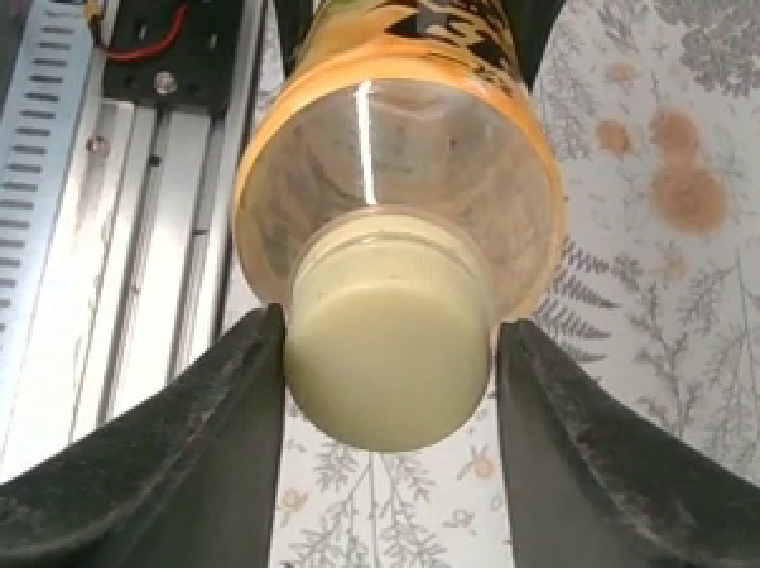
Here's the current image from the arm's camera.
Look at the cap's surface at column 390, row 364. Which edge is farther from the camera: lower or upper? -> lower
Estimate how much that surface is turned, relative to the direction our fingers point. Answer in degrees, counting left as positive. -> -2
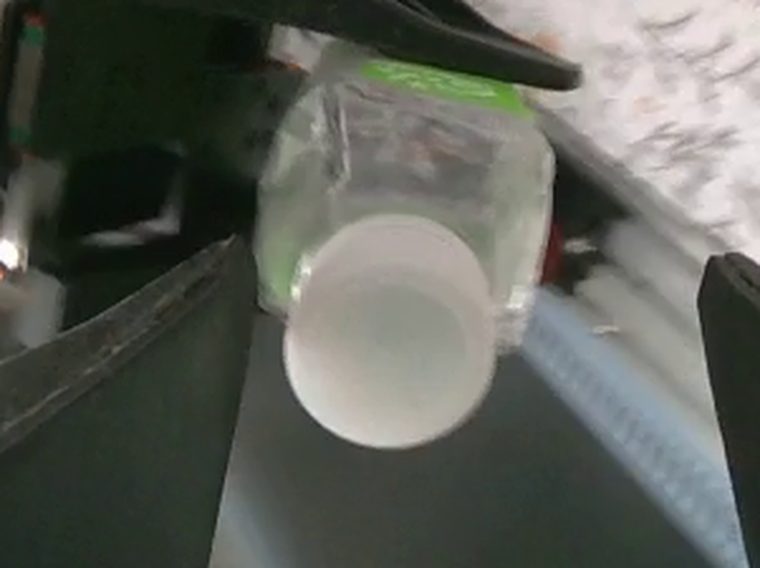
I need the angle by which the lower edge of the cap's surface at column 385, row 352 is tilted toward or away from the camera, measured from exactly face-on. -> away by 23°
